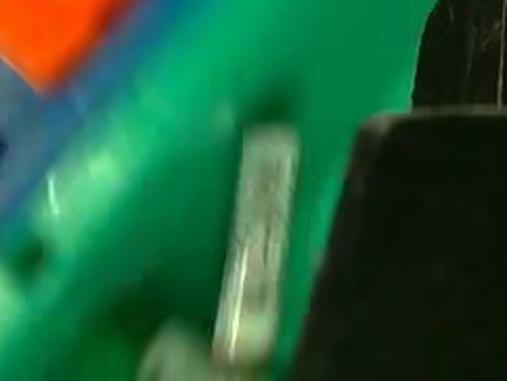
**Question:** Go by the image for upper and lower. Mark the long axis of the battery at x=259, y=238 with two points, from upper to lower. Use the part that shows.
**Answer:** x=274, y=124 and x=241, y=366

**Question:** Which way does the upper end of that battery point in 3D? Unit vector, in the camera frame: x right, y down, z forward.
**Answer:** x=0.08, y=-0.98, z=-0.20

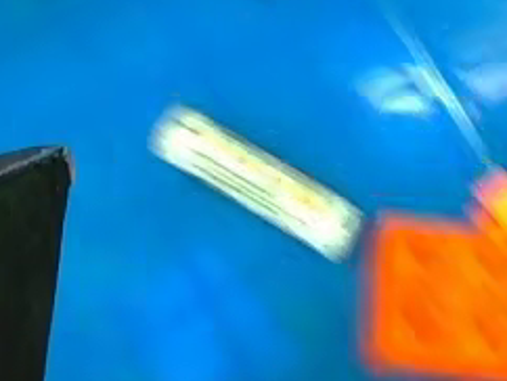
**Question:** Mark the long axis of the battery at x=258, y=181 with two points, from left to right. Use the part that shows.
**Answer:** x=158, y=121 and x=357, y=241

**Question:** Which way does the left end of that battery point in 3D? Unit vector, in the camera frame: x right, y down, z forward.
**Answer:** x=-0.86, y=-0.52, z=0.04

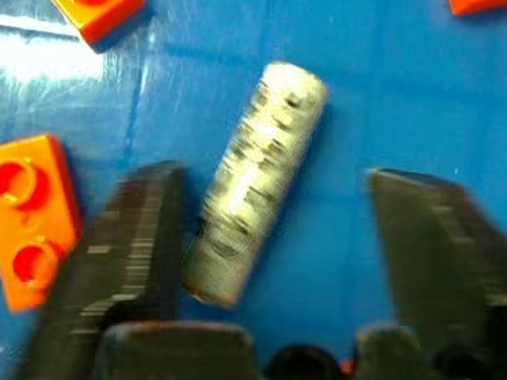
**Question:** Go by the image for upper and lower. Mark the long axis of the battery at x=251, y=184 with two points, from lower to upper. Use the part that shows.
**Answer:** x=202, y=300 and x=300, y=67

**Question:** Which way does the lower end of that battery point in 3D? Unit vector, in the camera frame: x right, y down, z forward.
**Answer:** x=-0.38, y=0.92, z=-0.04

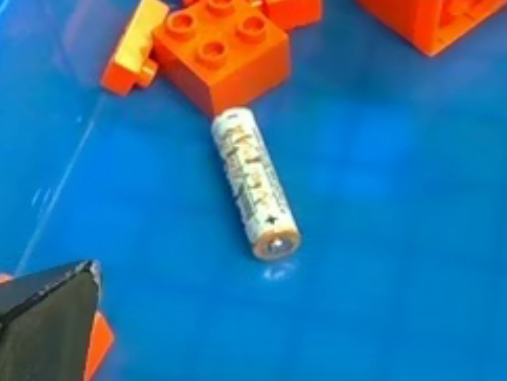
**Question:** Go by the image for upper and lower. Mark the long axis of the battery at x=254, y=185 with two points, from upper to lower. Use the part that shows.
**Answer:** x=226, y=110 and x=282, y=259

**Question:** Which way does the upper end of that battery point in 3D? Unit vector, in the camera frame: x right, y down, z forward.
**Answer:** x=-0.29, y=-0.77, z=0.56

